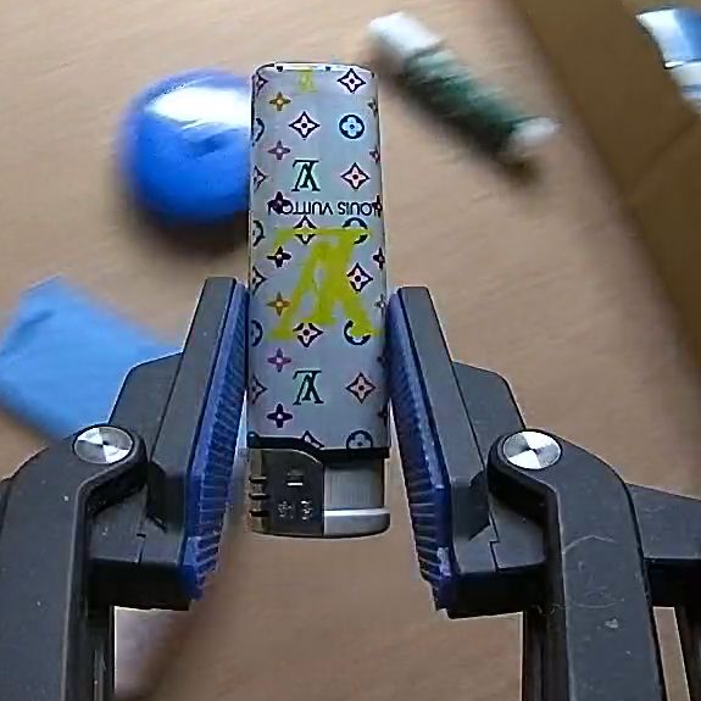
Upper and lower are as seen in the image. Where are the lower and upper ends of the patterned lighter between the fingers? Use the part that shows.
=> column 321, row 536 and column 319, row 63
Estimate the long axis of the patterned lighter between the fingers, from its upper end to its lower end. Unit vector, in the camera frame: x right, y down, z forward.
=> [0.01, 1.00, -0.08]
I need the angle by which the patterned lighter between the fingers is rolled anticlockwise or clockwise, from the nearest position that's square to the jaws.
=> 0°
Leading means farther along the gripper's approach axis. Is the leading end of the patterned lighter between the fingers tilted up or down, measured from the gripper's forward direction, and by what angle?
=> up by 51°
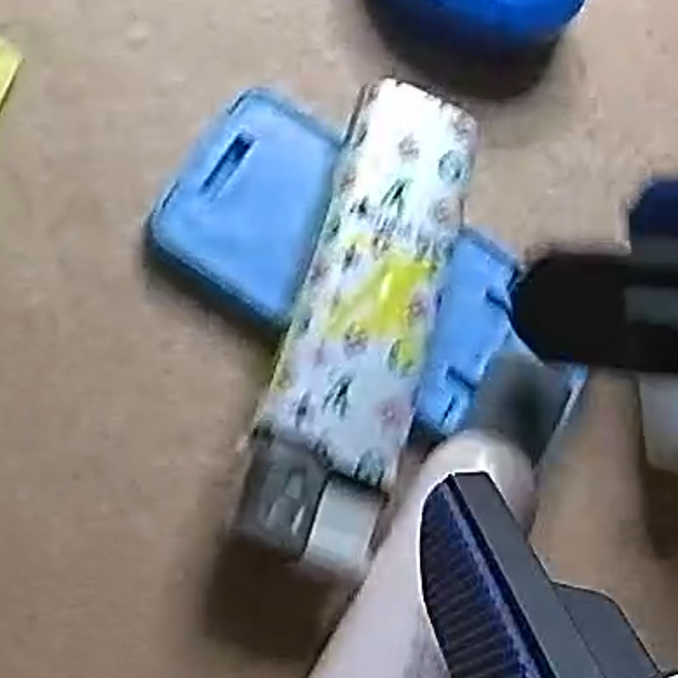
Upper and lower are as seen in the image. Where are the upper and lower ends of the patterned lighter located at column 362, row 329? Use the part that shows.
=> column 433, row 90 and column 284, row 566
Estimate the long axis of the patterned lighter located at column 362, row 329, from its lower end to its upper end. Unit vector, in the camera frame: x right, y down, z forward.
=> [0.28, -0.88, 0.38]
